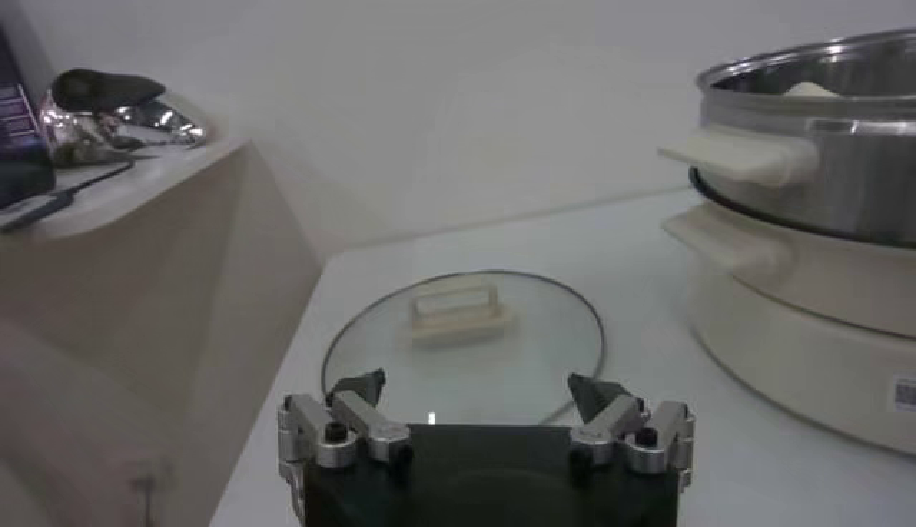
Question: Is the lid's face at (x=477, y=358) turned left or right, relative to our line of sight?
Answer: left

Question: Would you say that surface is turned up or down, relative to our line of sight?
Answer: up

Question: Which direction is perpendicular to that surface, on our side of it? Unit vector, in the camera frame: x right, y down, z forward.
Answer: x=-0.16, y=-0.87, z=-0.47

